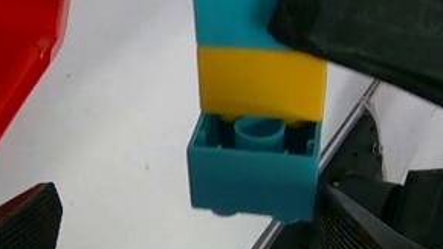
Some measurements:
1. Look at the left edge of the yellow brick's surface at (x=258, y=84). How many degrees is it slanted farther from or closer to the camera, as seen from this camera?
Farther by 7 degrees.
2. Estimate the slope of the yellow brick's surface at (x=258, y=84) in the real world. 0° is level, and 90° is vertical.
63 degrees.
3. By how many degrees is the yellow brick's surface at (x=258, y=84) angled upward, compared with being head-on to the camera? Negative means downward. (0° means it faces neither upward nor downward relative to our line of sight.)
-25
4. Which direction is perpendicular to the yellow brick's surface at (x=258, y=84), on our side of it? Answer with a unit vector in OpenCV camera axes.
x=-0.16, y=0.47, z=-0.87
